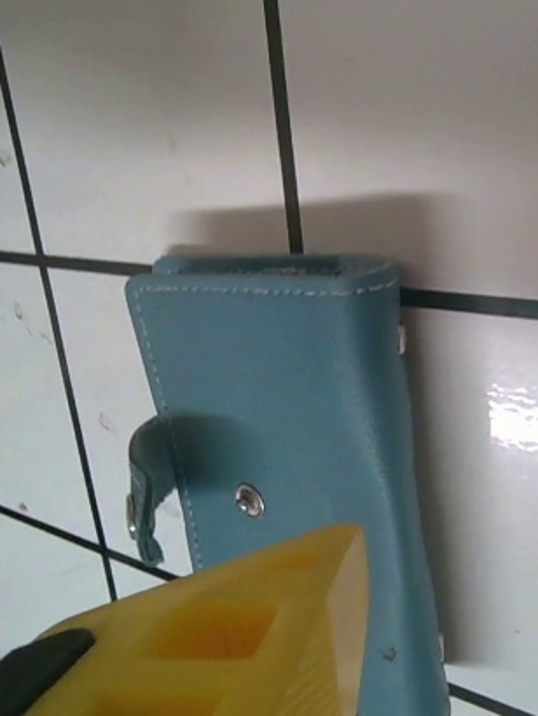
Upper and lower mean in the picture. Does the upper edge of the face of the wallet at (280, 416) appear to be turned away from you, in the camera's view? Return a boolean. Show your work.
Normal (right, down, forward): [-0.68, 0.31, -0.66]
Result: false
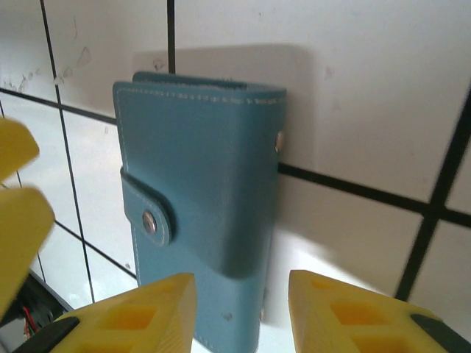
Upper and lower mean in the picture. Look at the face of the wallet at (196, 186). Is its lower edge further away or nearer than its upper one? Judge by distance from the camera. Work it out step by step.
Normal (right, down, forward): [-0.62, 0.27, -0.74]
Result: further away
